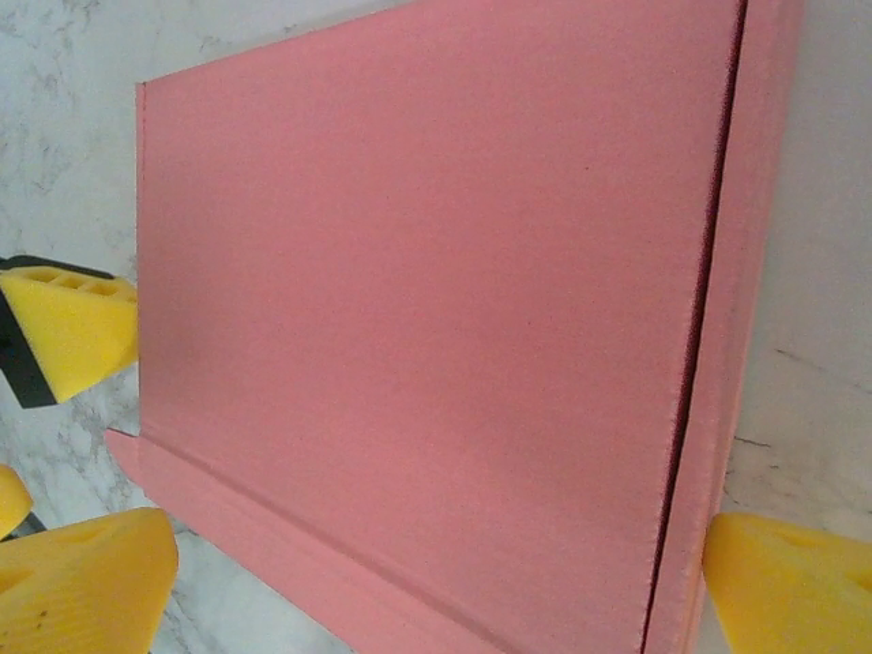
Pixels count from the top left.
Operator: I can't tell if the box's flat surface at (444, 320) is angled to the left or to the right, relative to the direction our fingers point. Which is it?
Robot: Left.
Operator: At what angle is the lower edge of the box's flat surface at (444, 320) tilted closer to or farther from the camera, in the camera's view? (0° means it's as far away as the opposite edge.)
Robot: 2° farther.
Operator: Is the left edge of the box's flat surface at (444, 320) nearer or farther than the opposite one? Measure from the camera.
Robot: Farther.
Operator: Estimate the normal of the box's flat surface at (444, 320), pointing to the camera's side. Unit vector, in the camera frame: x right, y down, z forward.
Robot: x=-0.63, y=0.03, z=-0.78
